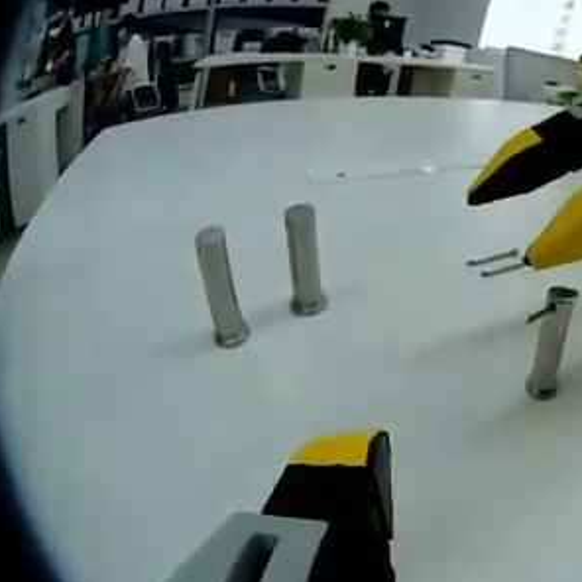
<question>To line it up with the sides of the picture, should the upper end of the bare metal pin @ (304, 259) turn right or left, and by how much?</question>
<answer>Turn it 6° right</answer>
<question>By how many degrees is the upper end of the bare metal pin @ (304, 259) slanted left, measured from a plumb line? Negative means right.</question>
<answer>0</answer>
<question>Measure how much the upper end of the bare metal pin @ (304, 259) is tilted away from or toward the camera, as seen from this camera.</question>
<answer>27° toward the camera</answer>
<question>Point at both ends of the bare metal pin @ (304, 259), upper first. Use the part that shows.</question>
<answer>(300, 204) and (311, 315)</answer>
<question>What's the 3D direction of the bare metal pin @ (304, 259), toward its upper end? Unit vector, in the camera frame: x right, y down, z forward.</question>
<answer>(-0.14, -0.85, -0.51)</answer>
